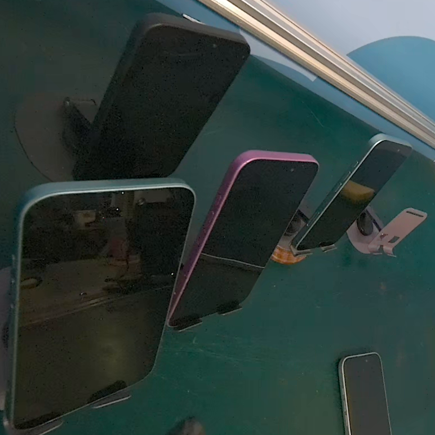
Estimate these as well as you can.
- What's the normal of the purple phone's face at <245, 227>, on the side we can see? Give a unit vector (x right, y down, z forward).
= [0.47, 0.64, -0.60]
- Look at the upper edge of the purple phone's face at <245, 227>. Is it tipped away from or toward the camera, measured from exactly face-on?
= Toward the camera.
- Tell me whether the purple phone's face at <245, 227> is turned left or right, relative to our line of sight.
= Right.
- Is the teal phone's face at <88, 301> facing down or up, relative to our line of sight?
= Down.
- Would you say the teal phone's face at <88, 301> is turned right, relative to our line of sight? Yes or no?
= Yes.
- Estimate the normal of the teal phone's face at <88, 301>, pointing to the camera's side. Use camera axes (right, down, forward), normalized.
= [0.47, 0.57, -0.67]
